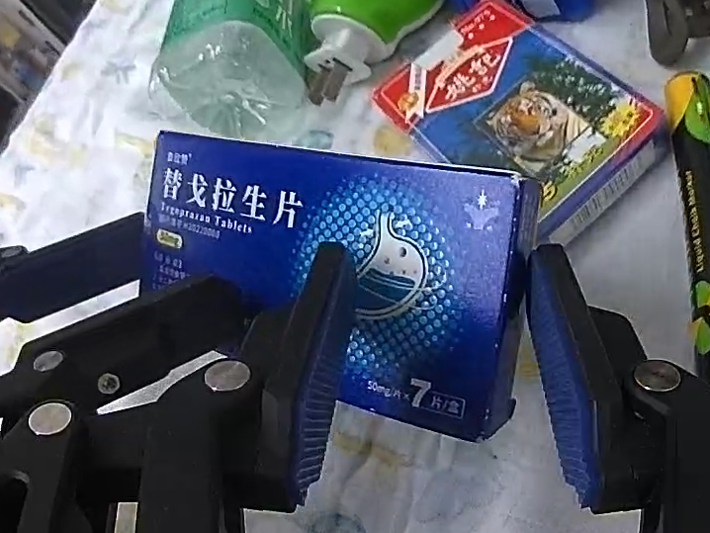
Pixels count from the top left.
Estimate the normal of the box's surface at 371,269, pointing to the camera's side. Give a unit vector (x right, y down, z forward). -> x=-0.53, y=0.04, z=-0.84
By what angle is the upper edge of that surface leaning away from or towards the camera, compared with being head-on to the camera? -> 3° towards
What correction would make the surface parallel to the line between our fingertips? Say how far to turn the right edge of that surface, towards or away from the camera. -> turn it 24° away from the camera
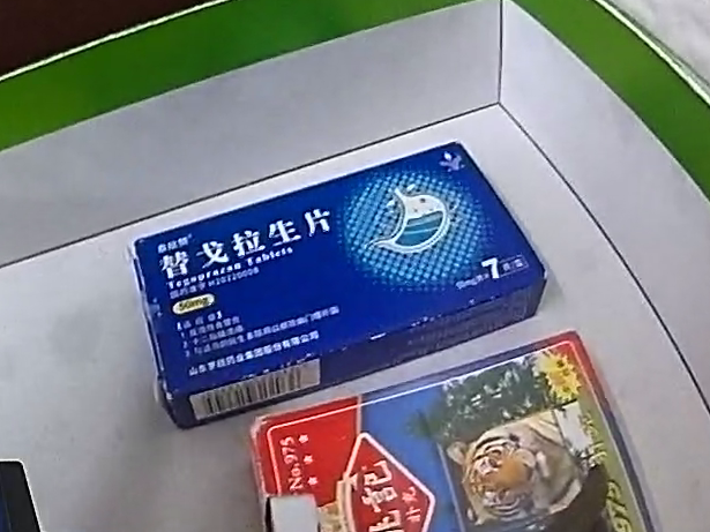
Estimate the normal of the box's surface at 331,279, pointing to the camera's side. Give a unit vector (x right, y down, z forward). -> x=0.00, y=-0.62, z=-0.78
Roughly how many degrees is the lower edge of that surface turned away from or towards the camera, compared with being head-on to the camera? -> 38° towards
